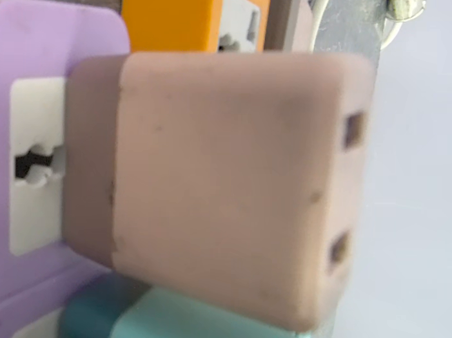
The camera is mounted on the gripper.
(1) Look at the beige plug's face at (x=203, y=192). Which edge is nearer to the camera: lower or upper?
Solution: the upper edge
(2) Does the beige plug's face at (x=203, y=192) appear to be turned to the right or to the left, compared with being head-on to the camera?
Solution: to the left
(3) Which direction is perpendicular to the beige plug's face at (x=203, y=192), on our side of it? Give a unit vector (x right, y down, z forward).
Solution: x=-0.24, y=0.13, z=-0.96
